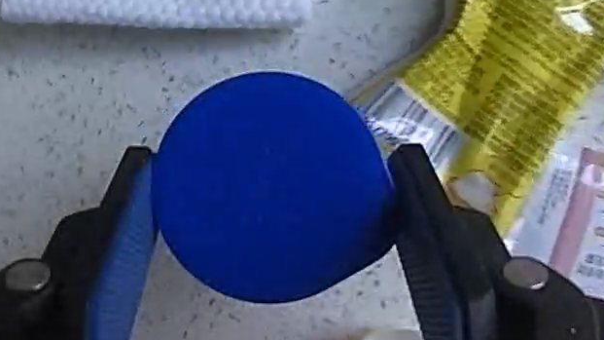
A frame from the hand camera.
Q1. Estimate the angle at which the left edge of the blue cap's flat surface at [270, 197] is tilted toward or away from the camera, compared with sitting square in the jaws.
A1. away by 4°

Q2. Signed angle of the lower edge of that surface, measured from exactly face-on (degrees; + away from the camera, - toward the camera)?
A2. -6

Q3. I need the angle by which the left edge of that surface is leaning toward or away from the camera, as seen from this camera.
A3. away by 5°

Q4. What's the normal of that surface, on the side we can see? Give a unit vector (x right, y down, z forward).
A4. (-0.03, -0.14, -0.99)

